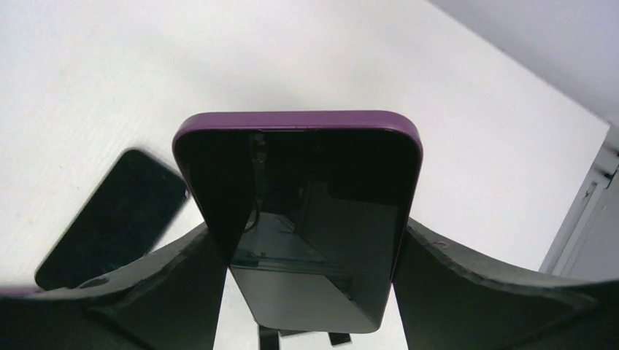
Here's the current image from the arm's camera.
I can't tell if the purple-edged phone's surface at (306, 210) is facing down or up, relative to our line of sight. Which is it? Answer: down
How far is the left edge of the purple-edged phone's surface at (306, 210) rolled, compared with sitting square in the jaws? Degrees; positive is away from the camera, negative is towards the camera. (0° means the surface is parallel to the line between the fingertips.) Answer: 4
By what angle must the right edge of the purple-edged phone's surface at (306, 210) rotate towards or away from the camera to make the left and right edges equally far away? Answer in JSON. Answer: {"turn": "away", "degrees": 7}
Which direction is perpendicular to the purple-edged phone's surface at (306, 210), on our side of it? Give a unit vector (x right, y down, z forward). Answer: [-0.07, 0.68, -0.73]
